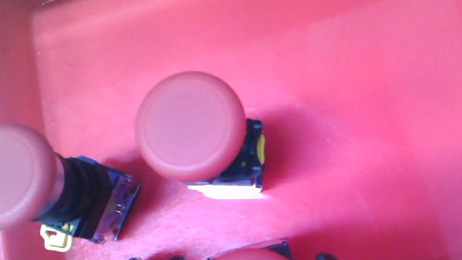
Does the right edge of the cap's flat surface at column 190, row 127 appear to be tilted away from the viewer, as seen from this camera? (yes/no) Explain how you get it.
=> Normal (right, down, forward): [-0.18, -0.27, -0.95]
Result: no
